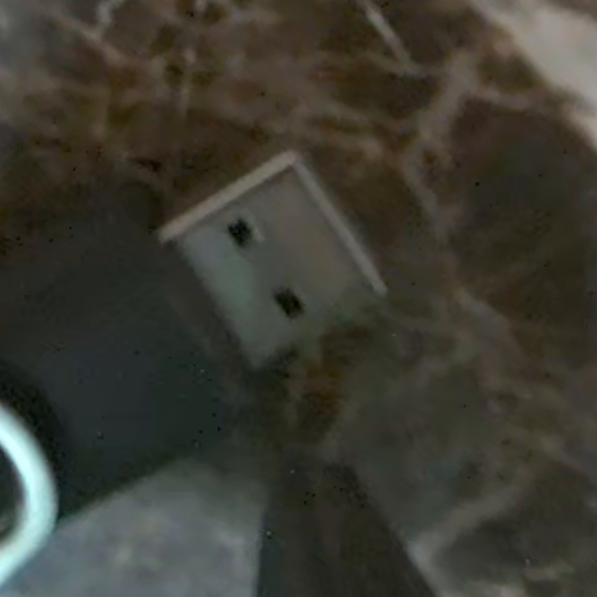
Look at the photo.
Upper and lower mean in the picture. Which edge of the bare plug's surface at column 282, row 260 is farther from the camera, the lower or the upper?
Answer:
The lower edge
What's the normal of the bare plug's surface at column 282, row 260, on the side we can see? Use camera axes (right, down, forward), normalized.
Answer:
x=0.16, y=0.41, z=-0.90
